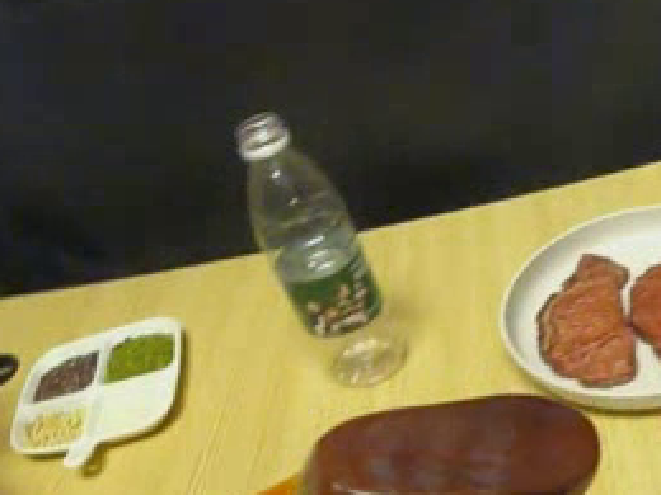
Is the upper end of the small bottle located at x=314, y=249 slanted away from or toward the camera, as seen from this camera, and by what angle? 24 degrees toward
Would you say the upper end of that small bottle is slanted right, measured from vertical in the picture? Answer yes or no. No
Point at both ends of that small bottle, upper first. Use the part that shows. x=251, y=117 and x=380, y=380
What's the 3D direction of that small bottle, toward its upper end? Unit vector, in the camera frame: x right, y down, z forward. (-0.36, -0.85, -0.39)
